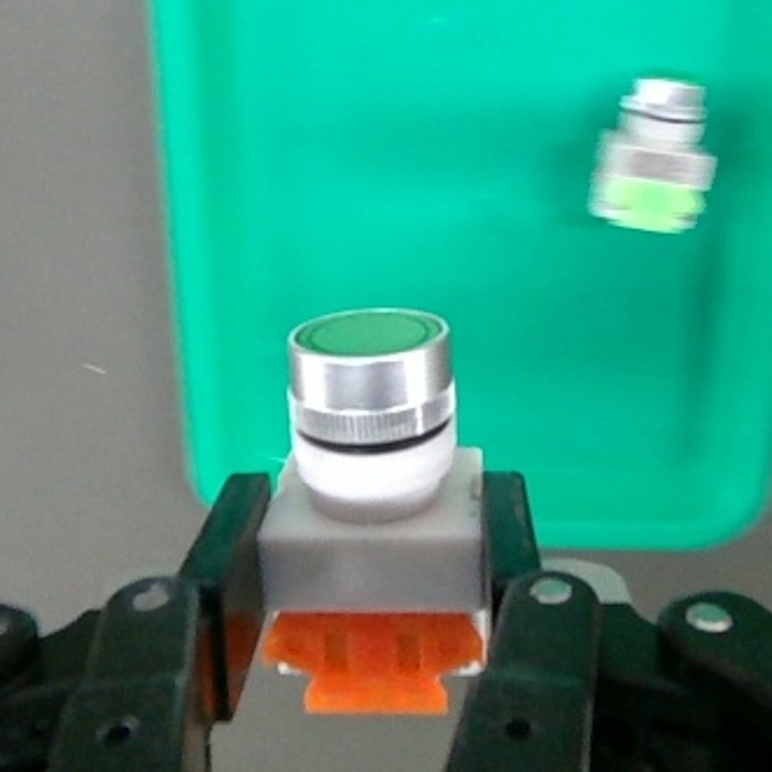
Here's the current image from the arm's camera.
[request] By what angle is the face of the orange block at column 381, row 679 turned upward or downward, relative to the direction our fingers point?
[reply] 2° upward
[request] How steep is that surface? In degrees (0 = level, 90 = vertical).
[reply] 16°
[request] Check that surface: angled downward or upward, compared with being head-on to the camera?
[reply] Downward
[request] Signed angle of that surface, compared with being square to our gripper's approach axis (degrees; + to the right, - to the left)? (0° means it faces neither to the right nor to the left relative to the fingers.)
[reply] -3
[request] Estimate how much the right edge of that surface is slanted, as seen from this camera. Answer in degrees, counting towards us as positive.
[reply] 7
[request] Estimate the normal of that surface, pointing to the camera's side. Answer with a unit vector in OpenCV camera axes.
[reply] x=-0.11, y=0.23, z=-0.97
